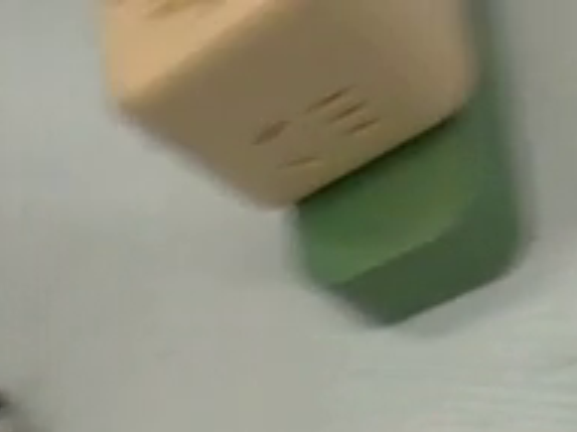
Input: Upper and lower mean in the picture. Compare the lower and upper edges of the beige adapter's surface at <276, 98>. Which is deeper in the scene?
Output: The lower edge
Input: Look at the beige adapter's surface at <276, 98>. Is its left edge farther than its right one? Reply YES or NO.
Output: NO
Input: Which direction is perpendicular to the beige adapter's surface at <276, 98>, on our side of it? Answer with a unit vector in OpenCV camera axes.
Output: [0.12, 0.81, -0.57]
